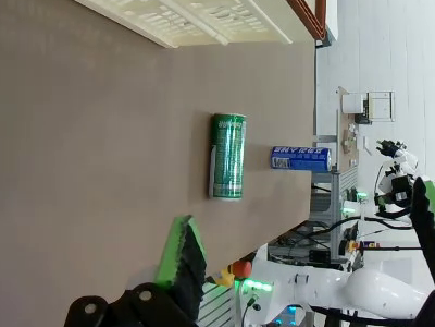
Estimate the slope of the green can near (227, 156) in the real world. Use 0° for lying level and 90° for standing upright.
1 degree
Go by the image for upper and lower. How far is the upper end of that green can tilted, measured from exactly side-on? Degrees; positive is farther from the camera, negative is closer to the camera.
-2
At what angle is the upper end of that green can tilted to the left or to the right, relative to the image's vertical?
3 degrees right
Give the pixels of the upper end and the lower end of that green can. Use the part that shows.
(230, 114) and (225, 199)
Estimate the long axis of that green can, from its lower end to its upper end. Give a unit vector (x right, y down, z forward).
(0.06, -1.00, -0.05)
